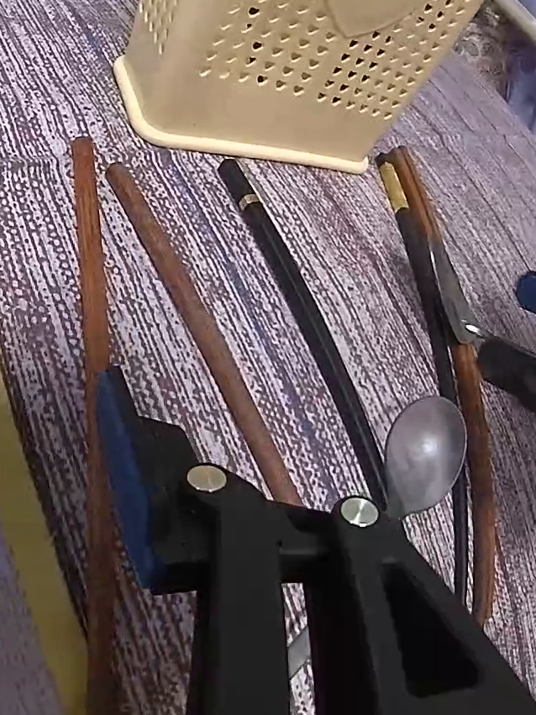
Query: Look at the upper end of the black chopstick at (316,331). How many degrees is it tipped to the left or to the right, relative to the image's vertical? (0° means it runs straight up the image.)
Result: To the left by 25°.
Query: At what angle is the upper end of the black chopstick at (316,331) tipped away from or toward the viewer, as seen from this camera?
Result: Away from the viewer by 13°.
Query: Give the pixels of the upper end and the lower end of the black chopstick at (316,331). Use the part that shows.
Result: (224,161) and (387,508)
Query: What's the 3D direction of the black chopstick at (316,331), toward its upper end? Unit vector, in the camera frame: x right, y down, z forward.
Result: x=-0.41, y=-0.89, z=0.19
